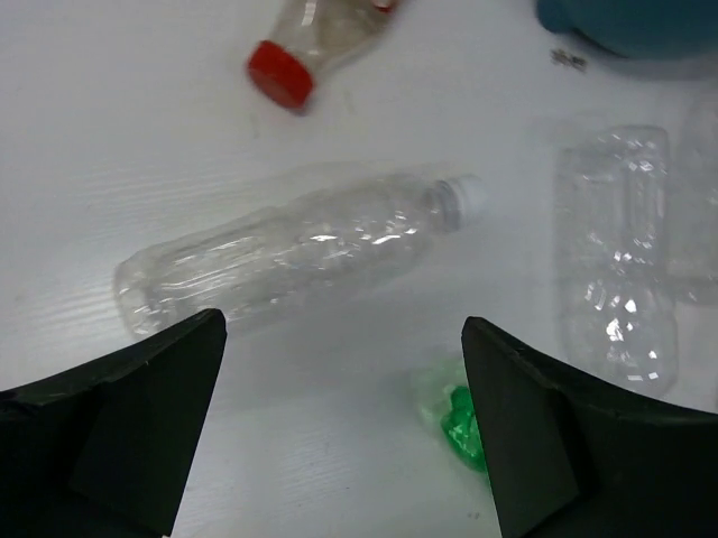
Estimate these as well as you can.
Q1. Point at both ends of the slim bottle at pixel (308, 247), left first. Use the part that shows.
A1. (117, 308) and (486, 192)

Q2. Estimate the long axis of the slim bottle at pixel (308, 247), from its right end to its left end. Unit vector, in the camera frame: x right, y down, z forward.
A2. [-0.93, 0.31, -0.20]

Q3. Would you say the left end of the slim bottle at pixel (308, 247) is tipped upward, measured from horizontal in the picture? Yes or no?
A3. No

